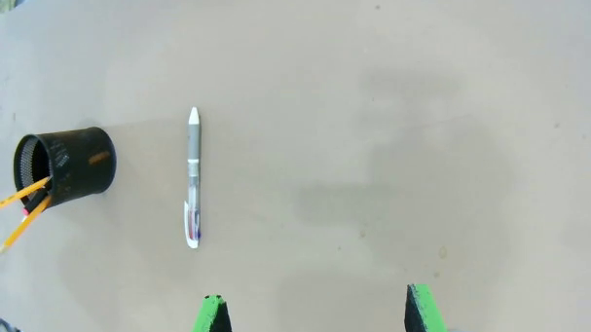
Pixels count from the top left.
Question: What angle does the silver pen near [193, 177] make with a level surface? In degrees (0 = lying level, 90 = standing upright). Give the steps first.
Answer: Ends: lower [192, 247]; upper [196, 107]
Axis, upper to lower (right, down, forward): (-0.09, 0.99, 0.14)
Up: (-0.23, 0.10, -0.97)
Result: 1°.

